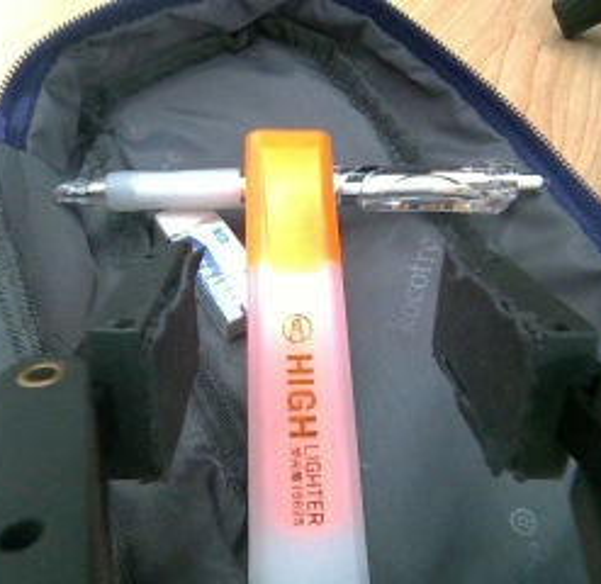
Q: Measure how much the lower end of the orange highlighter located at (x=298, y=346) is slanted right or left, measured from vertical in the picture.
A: Right by 2 degrees.
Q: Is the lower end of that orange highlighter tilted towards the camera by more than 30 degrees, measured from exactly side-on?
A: No.
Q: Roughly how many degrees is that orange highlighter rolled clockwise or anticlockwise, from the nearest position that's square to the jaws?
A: Anticlockwise by 2 degrees.
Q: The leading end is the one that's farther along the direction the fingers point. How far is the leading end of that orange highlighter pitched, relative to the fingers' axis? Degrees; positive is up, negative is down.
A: 51
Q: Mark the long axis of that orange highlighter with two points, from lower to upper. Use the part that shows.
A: (x=307, y=583) and (x=289, y=128)
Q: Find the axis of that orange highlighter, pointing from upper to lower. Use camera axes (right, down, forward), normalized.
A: [0.04, 0.93, -0.37]
